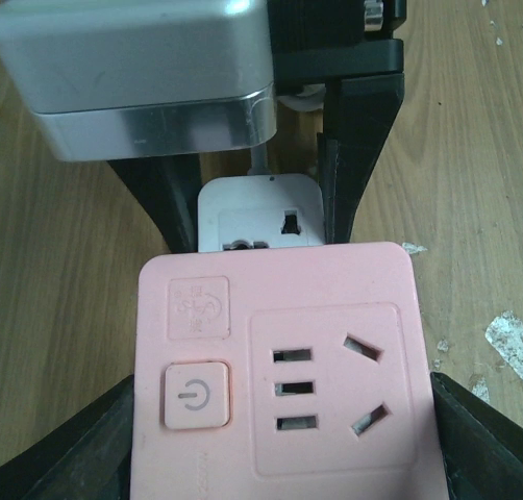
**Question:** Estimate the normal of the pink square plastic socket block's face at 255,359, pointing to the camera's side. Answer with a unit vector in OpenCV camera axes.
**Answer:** (-0.06, -0.26, -0.96)

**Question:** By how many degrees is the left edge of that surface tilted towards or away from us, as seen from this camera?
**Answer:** 4° away.

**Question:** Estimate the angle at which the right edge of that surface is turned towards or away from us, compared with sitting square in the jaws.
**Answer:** 1° away.

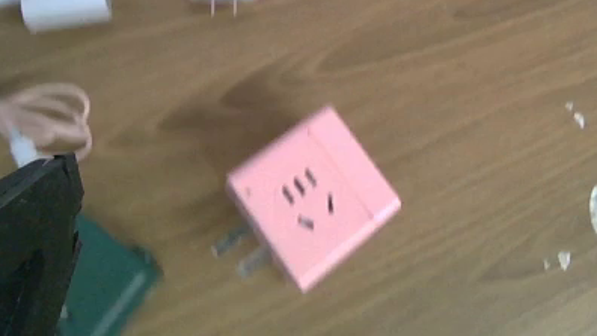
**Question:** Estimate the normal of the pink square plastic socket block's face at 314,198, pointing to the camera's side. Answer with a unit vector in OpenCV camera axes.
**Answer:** (0.12, -0.13, -0.98)

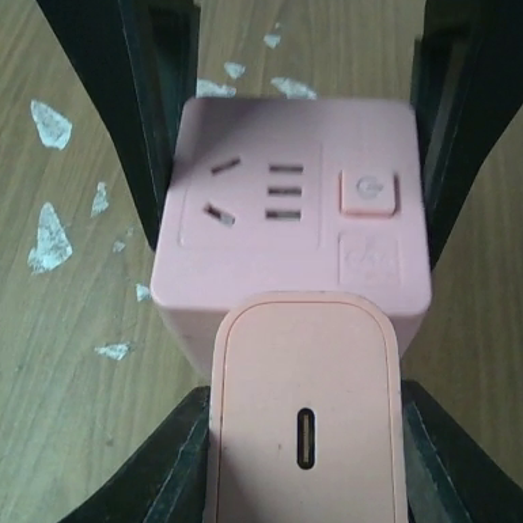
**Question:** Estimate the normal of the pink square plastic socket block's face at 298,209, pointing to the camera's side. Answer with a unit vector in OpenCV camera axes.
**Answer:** (-0.08, -0.44, -0.90)

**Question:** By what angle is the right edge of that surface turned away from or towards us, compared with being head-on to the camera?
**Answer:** 1° towards.

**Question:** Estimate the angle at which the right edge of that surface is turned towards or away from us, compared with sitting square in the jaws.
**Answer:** 0°.

